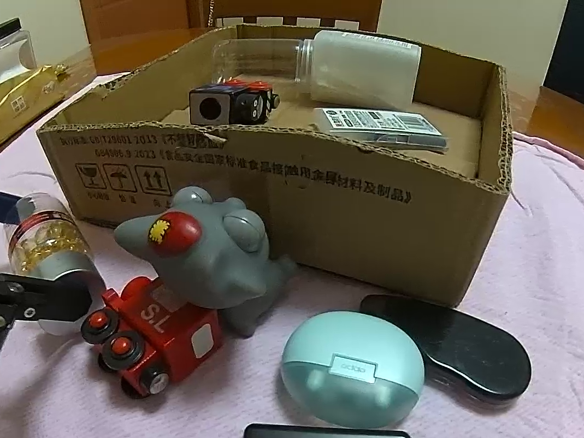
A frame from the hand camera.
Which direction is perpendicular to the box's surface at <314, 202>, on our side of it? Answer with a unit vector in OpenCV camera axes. x=-0.37, y=0.59, z=-0.72
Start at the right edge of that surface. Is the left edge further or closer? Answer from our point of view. further
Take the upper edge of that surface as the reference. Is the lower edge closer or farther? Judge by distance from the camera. farther
